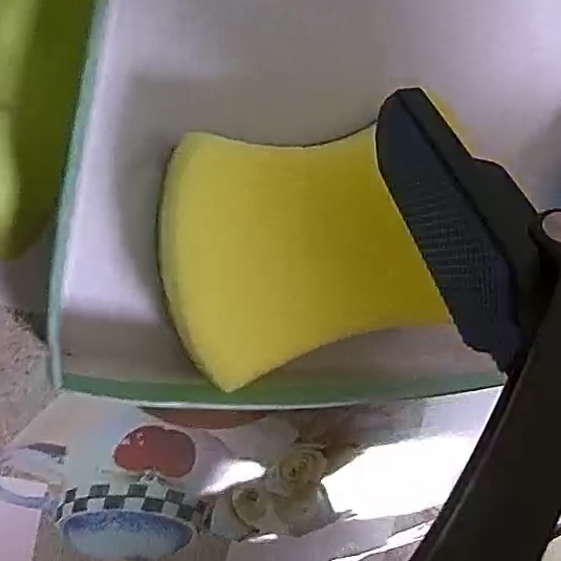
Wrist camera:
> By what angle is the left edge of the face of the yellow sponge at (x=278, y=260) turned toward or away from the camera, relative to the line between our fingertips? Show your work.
Normal (right, down, forward): [0.36, 0.18, -0.92]
Line between the fingertips: [0.98, -0.06, 0.21]
Result: 9 degrees toward.
